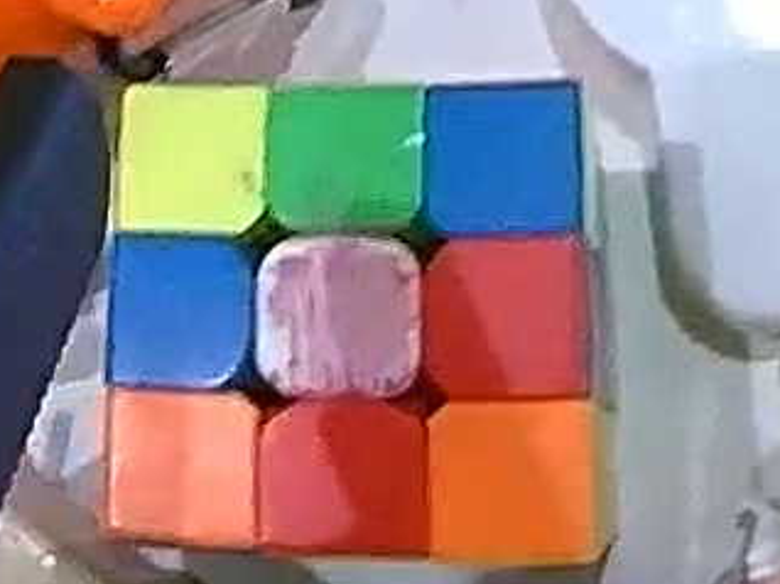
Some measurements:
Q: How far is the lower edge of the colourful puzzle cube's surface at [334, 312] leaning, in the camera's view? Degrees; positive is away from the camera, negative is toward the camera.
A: -7
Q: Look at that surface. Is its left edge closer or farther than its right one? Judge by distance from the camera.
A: farther
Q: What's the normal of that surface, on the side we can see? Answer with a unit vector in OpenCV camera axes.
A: [-0.17, -0.14, -0.98]
